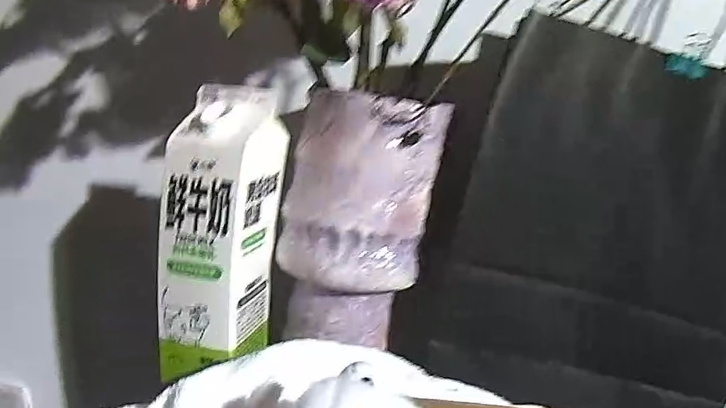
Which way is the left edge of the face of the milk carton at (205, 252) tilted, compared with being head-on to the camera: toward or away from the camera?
Away.
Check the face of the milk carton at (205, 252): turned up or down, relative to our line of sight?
Down.
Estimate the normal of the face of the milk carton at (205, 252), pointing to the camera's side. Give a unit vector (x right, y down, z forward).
x=-0.28, y=0.15, z=-0.95
